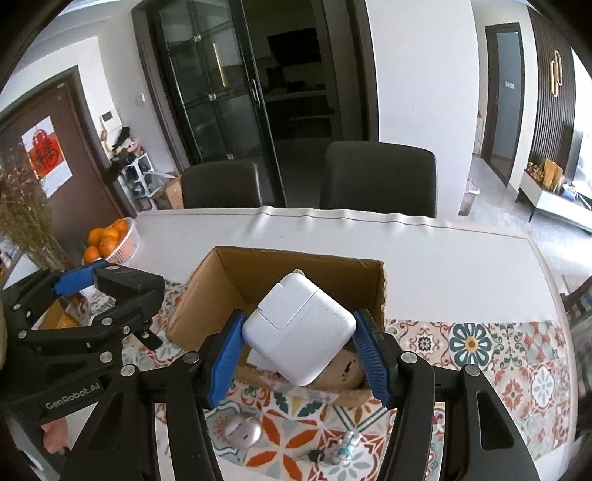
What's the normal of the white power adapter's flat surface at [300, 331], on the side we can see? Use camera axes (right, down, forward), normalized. x=-0.13, y=-0.37, z=-0.92
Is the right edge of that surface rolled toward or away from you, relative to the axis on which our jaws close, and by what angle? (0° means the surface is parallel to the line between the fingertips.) toward me by 7°
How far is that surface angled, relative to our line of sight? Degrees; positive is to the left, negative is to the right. 7
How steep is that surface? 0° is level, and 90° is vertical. 26°
